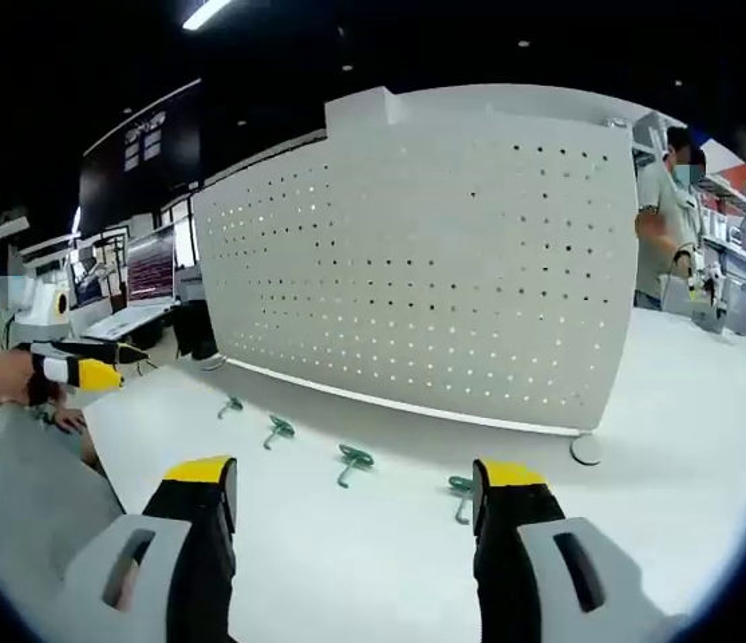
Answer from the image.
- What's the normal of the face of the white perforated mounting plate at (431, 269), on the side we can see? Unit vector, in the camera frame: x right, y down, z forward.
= x=-0.43, y=0.31, z=-0.85
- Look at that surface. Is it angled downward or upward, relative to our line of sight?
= Down
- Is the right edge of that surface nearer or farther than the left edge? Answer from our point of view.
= Nearer
